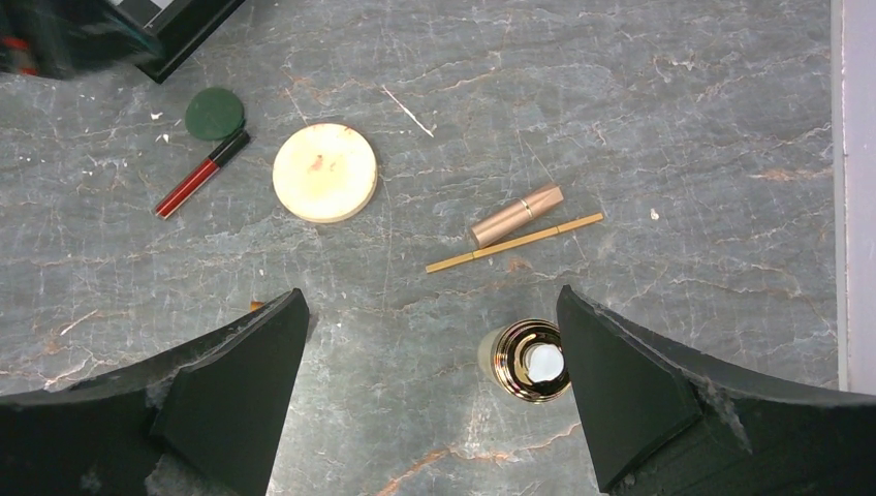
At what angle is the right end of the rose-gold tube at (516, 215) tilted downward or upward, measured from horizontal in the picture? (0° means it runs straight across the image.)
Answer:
30° up
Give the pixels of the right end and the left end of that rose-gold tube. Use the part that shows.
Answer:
(560, 190) and (473, 239)
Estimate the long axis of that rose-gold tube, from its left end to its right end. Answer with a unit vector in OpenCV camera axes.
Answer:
[0.87, -0.49, 0.05]
